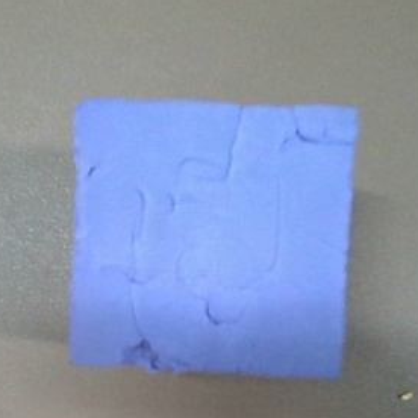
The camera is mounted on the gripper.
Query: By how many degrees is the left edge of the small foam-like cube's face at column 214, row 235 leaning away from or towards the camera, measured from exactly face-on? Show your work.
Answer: Normal (right, down, forward): [0.06, -0.13, -0.99]
Result: towards the camera by 4°
